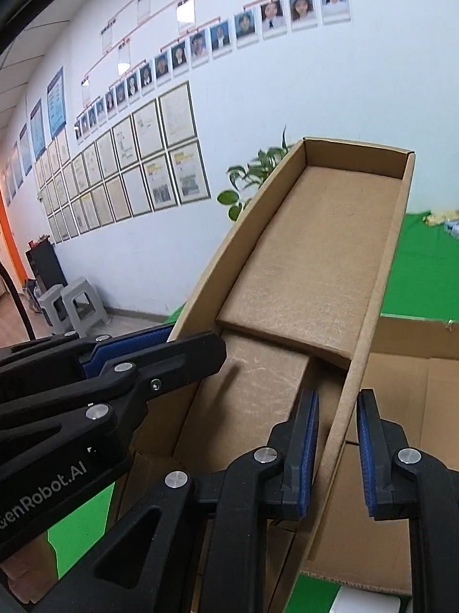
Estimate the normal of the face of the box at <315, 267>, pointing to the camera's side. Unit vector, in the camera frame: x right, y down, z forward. (-0.36, -0.50, -0.79)
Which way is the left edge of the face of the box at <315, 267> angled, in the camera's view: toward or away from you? Away
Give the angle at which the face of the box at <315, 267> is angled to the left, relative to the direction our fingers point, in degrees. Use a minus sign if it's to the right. 4
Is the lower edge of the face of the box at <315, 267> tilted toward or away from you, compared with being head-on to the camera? Toward
